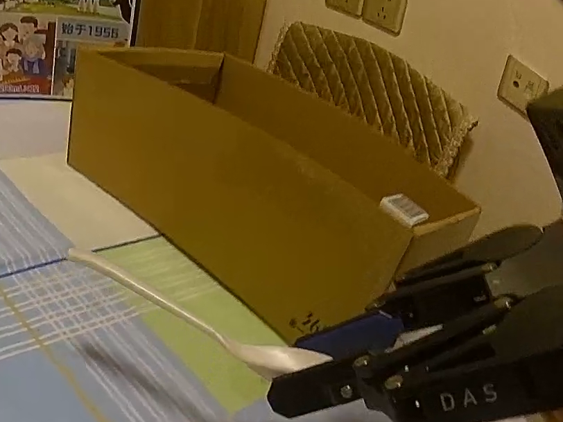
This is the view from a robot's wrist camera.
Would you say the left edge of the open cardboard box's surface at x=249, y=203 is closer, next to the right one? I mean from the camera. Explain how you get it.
Normal (right, down, forward): [-0.57, 0.17, -0.81]
Result: Nope
